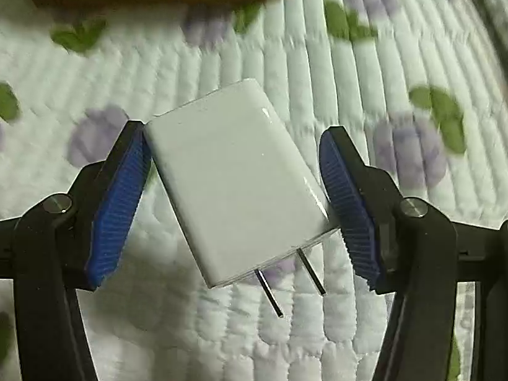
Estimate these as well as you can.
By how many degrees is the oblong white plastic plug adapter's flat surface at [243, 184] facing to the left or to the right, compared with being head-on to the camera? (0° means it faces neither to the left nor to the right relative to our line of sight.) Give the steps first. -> Normal (right, down, forward): x=-0.02, y=-0.25, z=-0.97
Result: left by 2°
